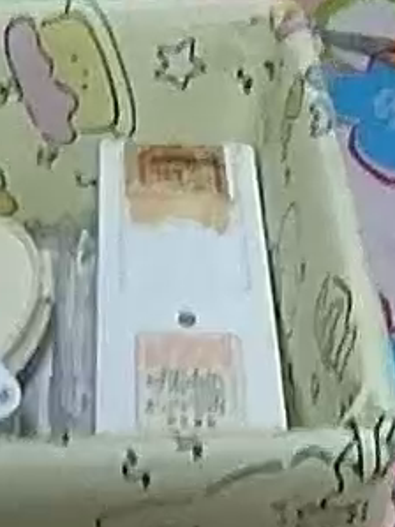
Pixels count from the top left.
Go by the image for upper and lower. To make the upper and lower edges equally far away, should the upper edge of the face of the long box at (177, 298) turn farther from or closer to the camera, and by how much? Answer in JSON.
{"turn": "closer", "degrees": 43}
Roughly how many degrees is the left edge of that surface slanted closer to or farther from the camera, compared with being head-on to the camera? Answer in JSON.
{"direction": "closer", "degrees": 5}
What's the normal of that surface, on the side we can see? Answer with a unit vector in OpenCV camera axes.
(0.08, -0.70, -0.71)
